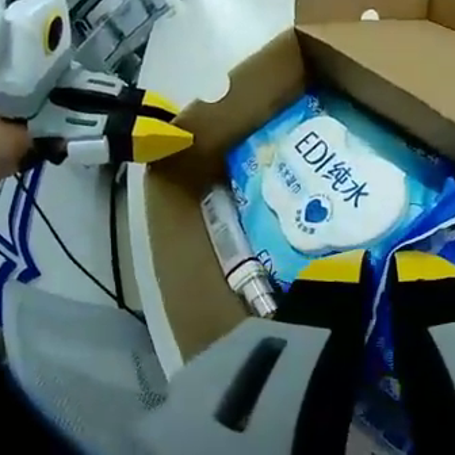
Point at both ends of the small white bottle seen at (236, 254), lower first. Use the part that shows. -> (270, 317) and (208, 188)
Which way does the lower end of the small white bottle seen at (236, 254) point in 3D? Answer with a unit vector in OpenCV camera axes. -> x=0.31, y=0.74, z=-0.60
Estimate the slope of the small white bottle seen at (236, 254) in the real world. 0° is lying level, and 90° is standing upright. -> 3°.
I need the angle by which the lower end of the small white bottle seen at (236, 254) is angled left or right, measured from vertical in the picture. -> 25° right.
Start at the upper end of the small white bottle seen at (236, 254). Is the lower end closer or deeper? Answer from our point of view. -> Closer.
